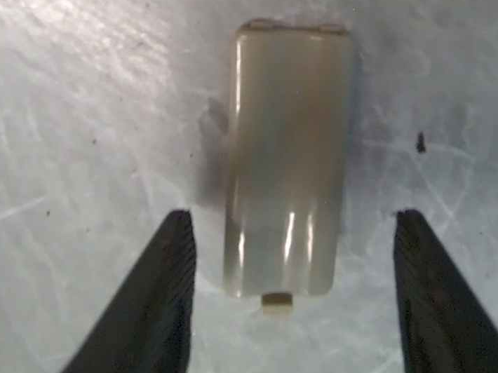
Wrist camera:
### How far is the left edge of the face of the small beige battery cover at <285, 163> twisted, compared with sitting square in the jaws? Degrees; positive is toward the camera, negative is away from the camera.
2

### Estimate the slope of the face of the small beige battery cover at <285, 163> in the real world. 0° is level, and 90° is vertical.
8°

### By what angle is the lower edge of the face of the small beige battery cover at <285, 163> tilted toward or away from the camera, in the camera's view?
away from the camera by 33°

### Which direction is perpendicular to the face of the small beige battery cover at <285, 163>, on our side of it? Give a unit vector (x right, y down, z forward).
[-0.05, 0.58, -0.82]

